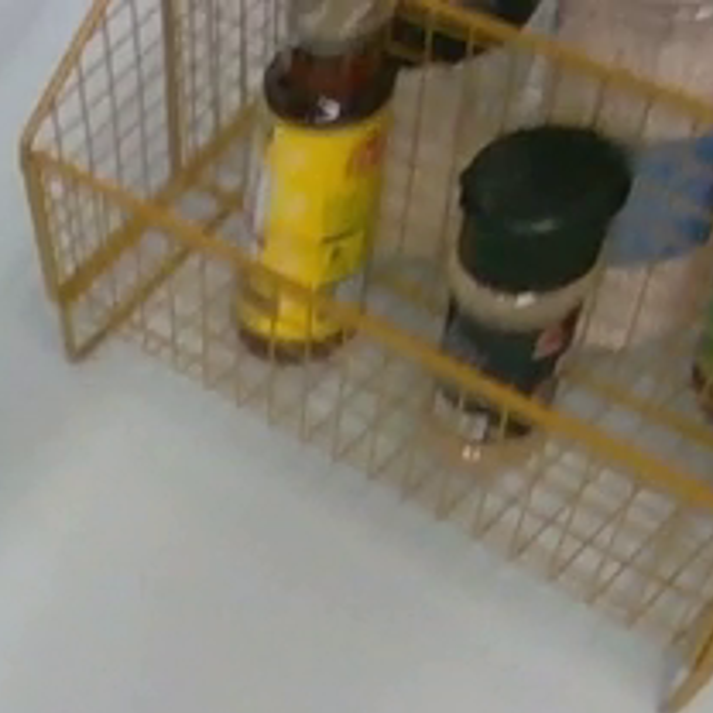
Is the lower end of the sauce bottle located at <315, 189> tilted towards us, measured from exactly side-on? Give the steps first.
Ends: lower <284, 362>; upper <349, 1>
Axis, upper to lower (right, down, forward): [-0.13, 0.72, 0.69]
Result: No
